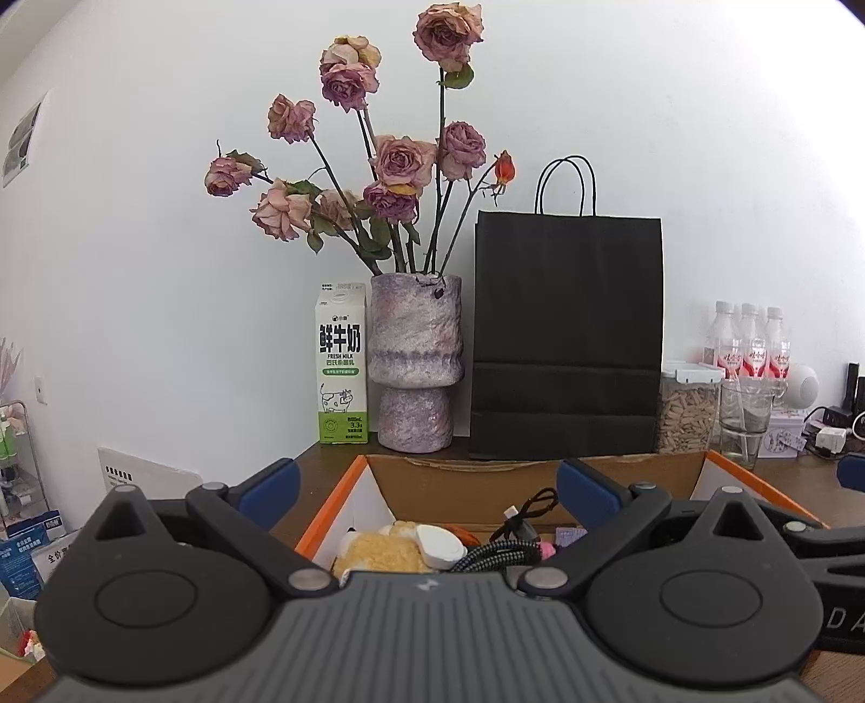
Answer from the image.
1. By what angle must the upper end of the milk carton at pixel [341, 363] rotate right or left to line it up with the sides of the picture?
turn it right by 1°
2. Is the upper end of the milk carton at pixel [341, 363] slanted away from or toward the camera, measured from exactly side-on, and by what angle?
toward by 6°
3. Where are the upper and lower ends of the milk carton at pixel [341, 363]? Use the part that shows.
[341, 283] and [344, 443]
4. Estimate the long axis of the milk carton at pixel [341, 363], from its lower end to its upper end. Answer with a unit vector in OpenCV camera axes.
(0.01, -1.00, -0.08)
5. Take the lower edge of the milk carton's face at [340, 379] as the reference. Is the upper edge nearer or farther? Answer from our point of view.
nearer
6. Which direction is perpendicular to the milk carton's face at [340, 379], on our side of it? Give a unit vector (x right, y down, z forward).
(0.08, 0.08, -0.99)
